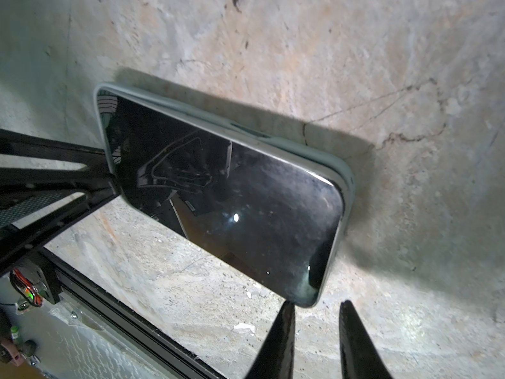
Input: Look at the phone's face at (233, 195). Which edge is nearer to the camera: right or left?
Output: Right.
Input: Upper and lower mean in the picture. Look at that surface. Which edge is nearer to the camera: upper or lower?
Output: Upper.
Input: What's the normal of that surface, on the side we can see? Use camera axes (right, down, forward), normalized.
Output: (-0.58, 0.35, -0.73)
